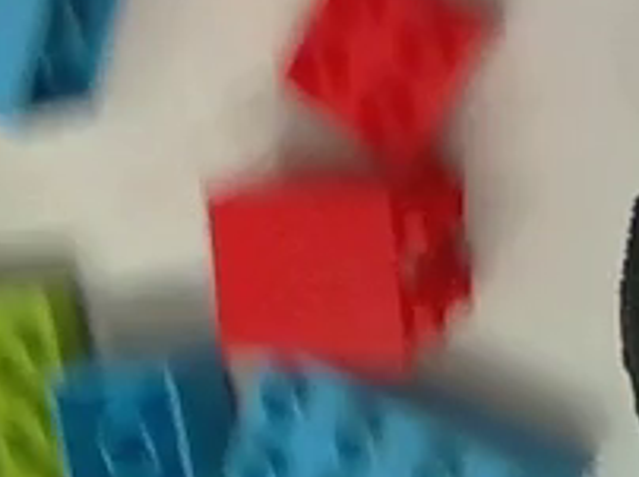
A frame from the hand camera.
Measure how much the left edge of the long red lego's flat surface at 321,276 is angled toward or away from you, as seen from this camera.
Away from me by 23°
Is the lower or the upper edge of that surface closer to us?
The upper edge
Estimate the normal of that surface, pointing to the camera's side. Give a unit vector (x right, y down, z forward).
[-0.38, 0.25, -0.89]
